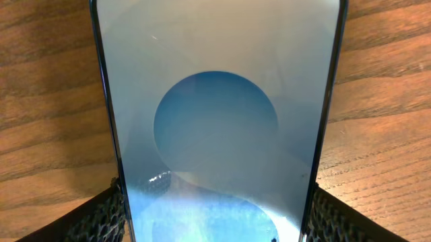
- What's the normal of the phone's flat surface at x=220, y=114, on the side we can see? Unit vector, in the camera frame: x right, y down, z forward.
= x=-0.02, y=0.32, z=-0.95
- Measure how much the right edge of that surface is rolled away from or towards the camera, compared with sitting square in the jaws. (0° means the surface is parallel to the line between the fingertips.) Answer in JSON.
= {"direction": "none", "degrees": 0}
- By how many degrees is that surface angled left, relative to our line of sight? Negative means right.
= 0
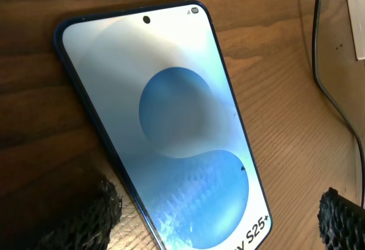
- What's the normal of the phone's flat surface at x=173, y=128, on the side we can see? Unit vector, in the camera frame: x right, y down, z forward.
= x=0.51, y=-0.02, z=-0.86
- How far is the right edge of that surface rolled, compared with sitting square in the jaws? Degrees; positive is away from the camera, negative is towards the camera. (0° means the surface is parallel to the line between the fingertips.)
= 39
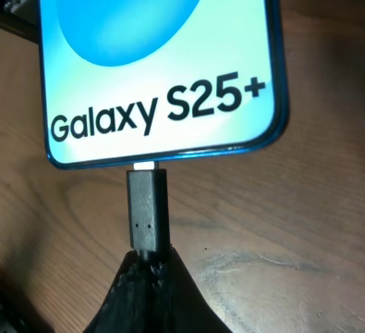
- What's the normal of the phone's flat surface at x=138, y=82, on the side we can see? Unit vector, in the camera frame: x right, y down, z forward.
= x=-0.39, y=0.11, z=-0.91
